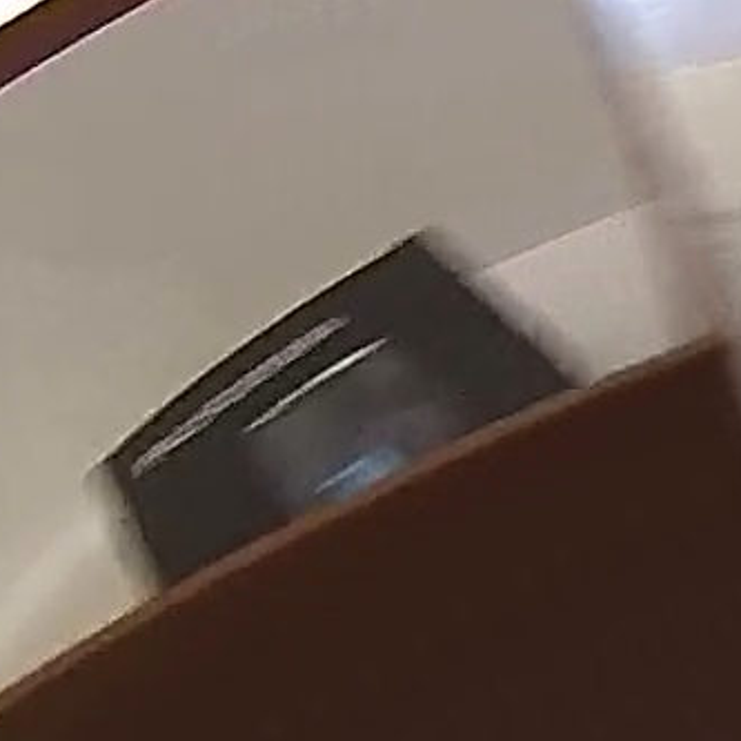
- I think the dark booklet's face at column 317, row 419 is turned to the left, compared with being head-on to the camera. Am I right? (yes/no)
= yes
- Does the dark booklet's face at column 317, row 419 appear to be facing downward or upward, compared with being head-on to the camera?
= up
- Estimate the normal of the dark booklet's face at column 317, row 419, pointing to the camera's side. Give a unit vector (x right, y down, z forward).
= (-0.41, -0.77, -0.49)
